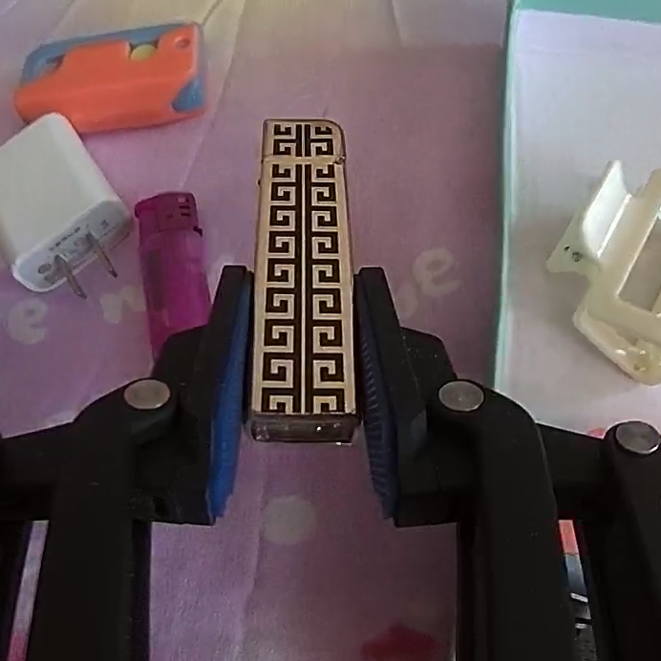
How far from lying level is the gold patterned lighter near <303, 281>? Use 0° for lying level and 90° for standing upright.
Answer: 16 degrees
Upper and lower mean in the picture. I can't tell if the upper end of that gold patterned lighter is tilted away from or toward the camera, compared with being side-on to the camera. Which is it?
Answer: away
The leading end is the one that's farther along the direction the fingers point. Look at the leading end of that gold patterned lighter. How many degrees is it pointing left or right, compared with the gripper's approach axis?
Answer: 0 degrees
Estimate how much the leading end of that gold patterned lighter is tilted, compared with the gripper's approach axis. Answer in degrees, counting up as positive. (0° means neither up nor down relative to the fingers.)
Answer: 24
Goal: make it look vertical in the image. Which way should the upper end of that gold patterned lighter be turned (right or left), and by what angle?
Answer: 0 degrees
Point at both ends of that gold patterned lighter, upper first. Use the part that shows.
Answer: <302, 119> and <304, 442>
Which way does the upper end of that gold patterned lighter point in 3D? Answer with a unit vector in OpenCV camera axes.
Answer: [-0.04, -0.85, 0.53]
